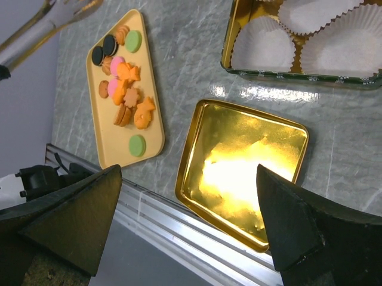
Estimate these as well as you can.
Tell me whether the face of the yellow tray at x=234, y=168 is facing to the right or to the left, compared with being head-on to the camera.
left

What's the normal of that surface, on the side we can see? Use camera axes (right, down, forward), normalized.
(-0.63, 0.00, -0.77)

